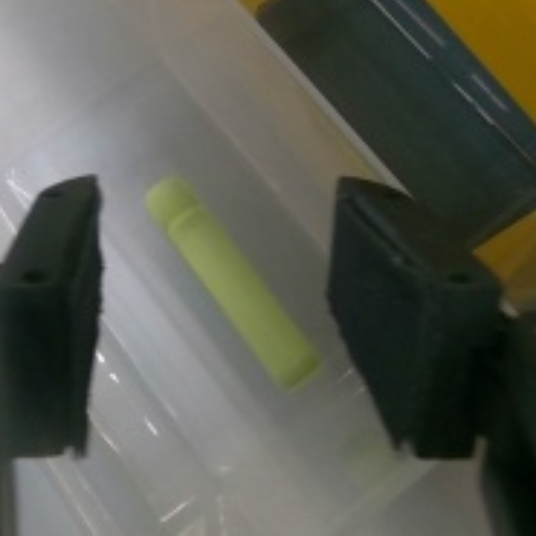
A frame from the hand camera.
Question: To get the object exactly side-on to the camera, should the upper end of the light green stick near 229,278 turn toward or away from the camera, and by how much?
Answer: Turn it toward the camera by 1 degree

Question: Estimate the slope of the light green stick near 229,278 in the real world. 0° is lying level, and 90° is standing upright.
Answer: 1 degree

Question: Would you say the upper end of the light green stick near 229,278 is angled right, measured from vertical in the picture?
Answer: No

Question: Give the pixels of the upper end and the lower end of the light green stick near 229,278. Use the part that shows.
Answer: 158,181 and 304,380

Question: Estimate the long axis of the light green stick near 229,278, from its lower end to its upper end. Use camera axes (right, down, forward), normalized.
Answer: x=-0.60, y=-0.80, z=0.00

